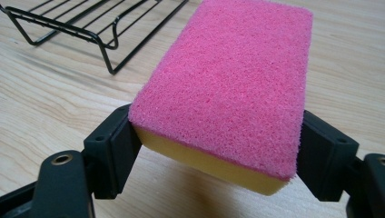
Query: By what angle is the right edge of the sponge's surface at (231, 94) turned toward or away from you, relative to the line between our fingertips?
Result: 2 deg toward me
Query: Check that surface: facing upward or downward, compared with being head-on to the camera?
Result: Upward
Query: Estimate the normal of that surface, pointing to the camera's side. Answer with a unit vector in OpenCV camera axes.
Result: (-0.03, -0.51, -0.86)
